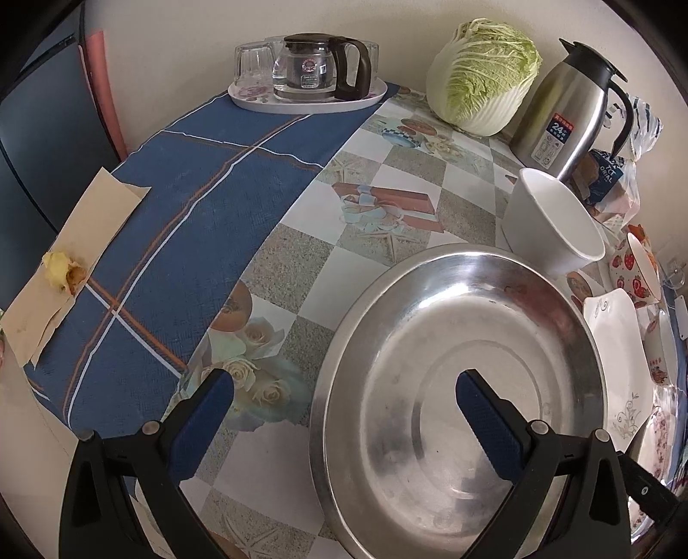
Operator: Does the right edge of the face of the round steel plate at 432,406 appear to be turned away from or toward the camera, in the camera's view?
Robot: away
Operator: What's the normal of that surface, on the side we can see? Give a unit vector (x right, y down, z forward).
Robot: x=0.11, y=-0.51, z=-0.85
